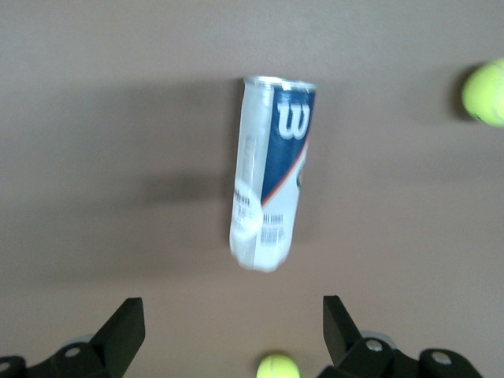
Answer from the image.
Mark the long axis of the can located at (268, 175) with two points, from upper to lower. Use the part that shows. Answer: (280, 77) and (256, 270)
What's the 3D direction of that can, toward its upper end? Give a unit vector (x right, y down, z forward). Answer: x=0.09, y=-0.91, z=-0.40
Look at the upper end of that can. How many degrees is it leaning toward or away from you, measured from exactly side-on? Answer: 23 degrees toward
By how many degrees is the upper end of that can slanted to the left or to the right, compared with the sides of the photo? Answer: 7 degrees right
